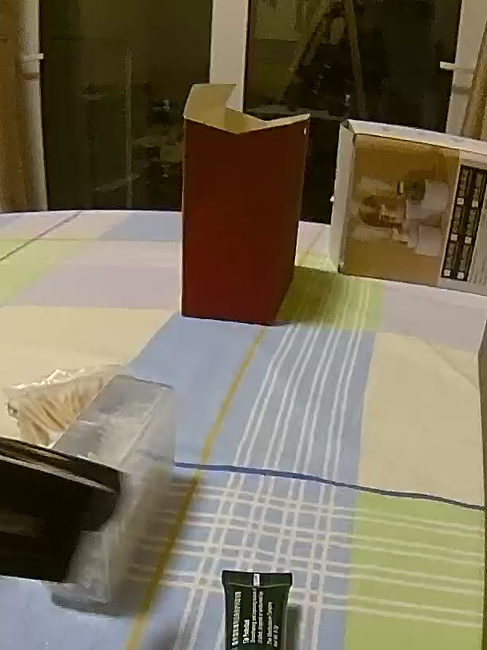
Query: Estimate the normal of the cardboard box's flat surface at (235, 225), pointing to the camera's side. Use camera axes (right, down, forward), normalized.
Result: [-0.14, 0.40, -0.90]
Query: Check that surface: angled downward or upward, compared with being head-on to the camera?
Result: Downward
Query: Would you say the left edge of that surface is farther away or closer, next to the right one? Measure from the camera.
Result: Farther away
